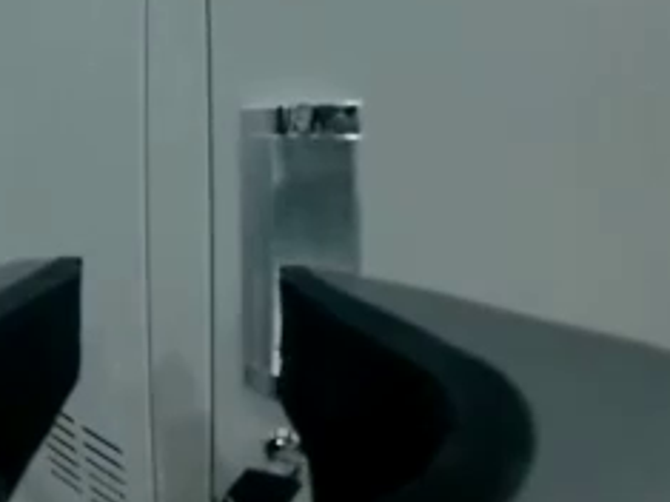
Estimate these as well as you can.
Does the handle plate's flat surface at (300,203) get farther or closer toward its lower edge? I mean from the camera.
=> Farther
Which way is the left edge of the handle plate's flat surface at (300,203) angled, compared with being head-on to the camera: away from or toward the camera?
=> Away
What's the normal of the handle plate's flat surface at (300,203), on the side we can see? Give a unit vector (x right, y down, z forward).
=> x=-0.30, y=0.30, z=-0.91
